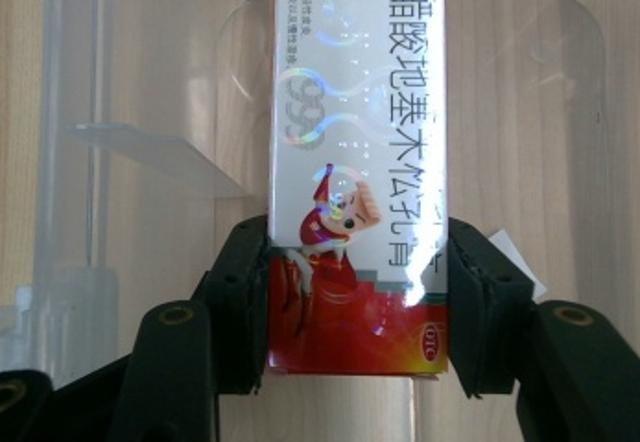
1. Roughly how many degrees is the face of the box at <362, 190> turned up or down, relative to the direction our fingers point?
21 degrees up
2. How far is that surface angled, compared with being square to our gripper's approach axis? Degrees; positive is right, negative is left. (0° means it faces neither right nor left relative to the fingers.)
-4
